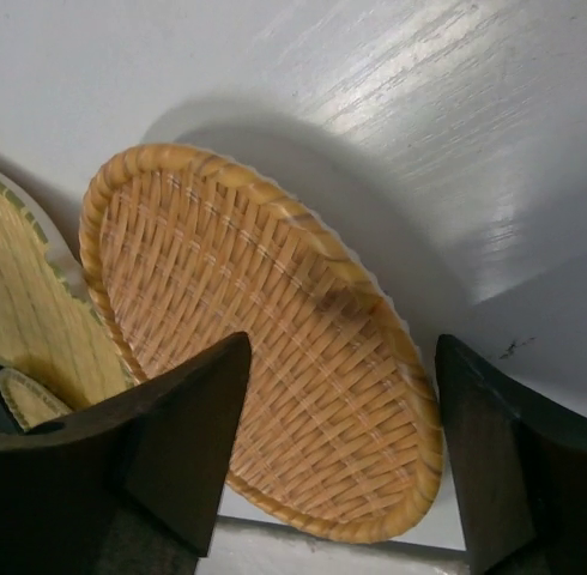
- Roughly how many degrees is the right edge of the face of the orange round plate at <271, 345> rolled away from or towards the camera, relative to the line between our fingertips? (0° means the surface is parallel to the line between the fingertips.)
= Towards the camera by 29 degrees
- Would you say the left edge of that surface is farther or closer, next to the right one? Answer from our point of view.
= Farther
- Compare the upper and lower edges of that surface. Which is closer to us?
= The upper edge
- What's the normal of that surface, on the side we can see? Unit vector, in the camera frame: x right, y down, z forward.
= x=-0.59, y=0.49, z=-0.64
